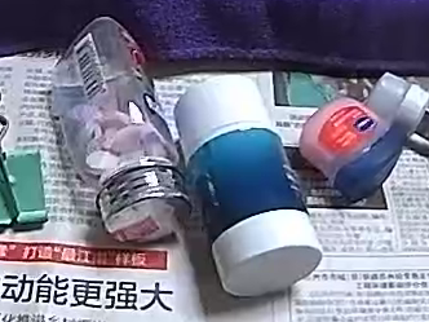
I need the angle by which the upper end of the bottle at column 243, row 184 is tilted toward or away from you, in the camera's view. 28° away
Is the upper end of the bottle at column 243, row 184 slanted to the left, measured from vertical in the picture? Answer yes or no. yes
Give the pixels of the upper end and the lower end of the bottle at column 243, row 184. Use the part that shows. column 212, row 77 and column 274, row 292
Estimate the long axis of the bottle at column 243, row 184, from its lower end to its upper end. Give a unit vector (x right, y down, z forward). [-0.23, -0.84, 0.50]
